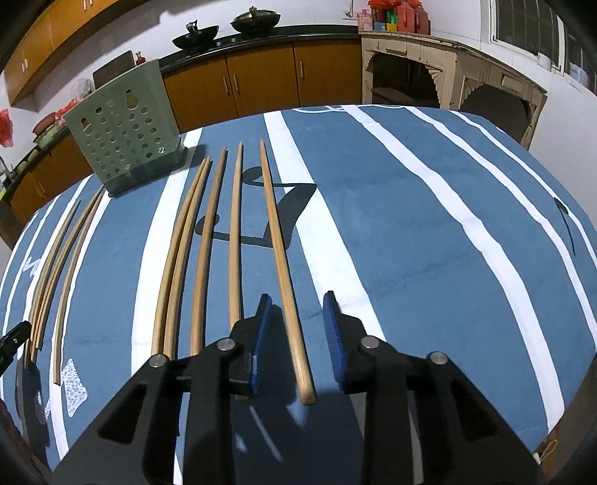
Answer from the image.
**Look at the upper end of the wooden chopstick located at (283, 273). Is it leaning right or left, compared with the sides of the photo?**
left

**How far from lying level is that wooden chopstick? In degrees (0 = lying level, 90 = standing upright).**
0 degrees

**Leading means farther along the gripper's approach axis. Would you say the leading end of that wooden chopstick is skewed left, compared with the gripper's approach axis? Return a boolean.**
true

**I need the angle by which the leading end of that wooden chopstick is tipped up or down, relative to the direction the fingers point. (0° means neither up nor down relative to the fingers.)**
36 degrees up

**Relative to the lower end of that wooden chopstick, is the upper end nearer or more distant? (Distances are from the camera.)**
more distant

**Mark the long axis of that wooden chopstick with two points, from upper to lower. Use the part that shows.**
(261, 140) and (309, 404)

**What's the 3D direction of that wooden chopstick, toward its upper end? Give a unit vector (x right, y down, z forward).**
(-0.19, -0.76, 0.62)

